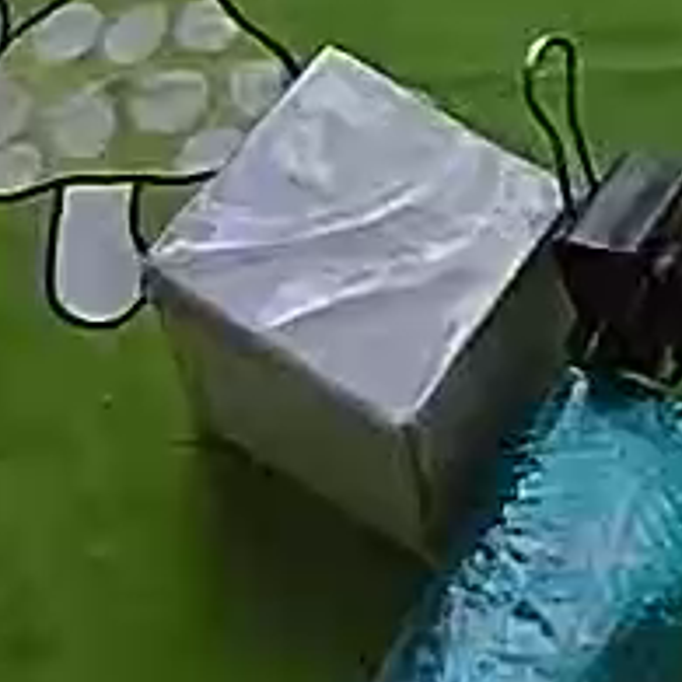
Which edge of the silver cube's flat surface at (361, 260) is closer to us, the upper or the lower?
lower
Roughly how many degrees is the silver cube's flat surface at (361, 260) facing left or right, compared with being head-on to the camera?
12° left
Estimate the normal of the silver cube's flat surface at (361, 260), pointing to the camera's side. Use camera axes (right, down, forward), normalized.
[-0.19, -0.53, -0.83]
